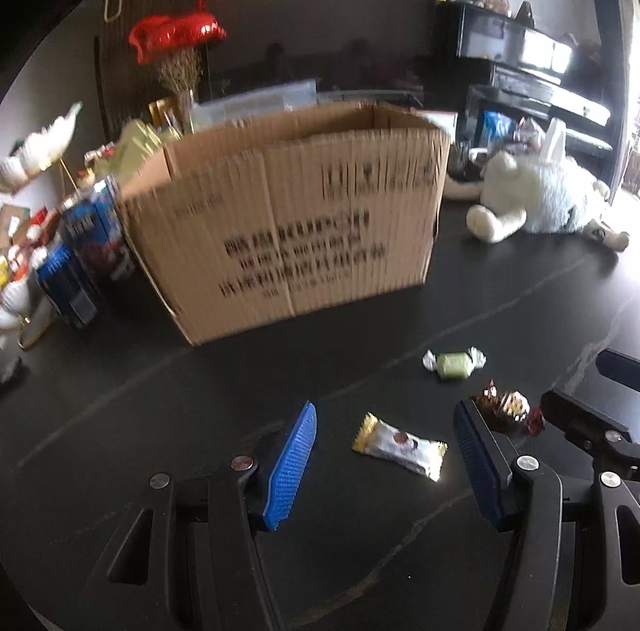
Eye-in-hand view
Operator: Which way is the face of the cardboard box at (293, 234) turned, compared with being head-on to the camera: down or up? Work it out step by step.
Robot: Normal (right, down, forward): (0.24, 0.73, -0.64)
Result: Down.
